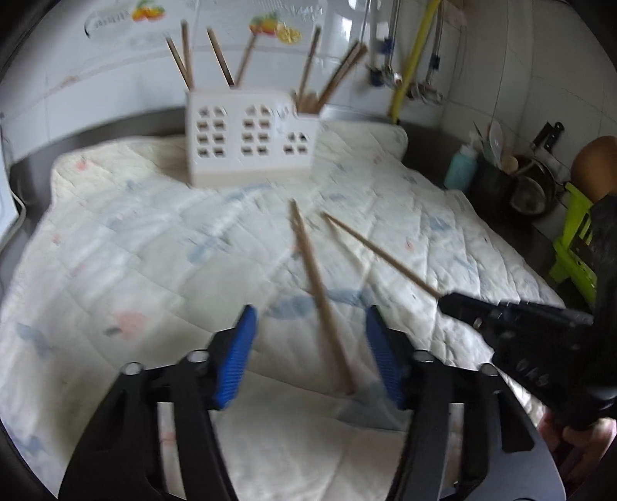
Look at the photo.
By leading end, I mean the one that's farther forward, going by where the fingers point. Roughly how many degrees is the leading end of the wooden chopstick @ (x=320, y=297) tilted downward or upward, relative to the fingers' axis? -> 26° upward
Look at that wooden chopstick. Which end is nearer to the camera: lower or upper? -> the lower end
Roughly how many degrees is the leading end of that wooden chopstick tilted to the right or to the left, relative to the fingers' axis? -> 14° to the left
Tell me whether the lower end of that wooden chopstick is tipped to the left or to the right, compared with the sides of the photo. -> to the right
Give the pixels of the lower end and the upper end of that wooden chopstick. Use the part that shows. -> (x=351, y=393) and (x=290, y=200)
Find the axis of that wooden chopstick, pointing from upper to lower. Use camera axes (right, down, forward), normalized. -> (0.21, 0.65, -0.73)
